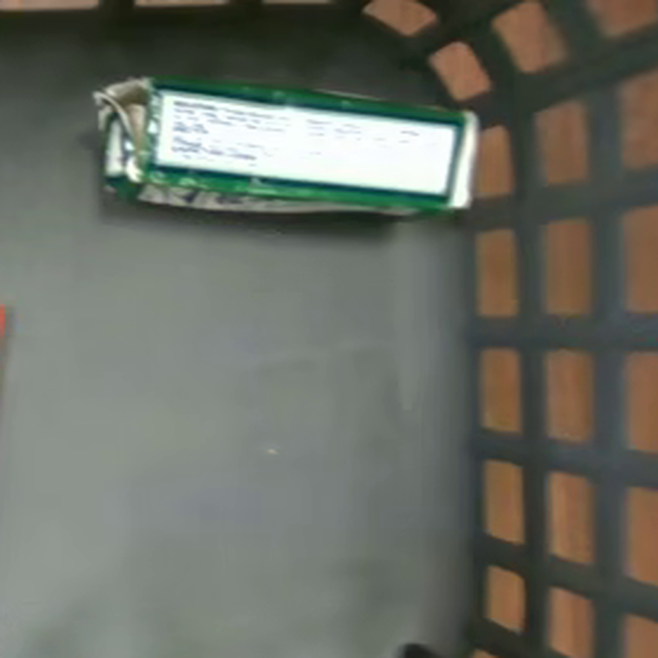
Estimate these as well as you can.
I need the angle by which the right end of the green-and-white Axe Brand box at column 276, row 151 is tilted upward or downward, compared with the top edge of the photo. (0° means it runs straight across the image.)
4° downward
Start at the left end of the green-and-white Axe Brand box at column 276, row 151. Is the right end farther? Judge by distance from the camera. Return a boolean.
true
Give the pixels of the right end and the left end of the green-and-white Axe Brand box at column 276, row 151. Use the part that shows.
column 477, row 166 and column 91, row 138
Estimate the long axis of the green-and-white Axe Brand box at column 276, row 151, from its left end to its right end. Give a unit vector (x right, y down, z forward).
(0.91, 0.05, 0.42)
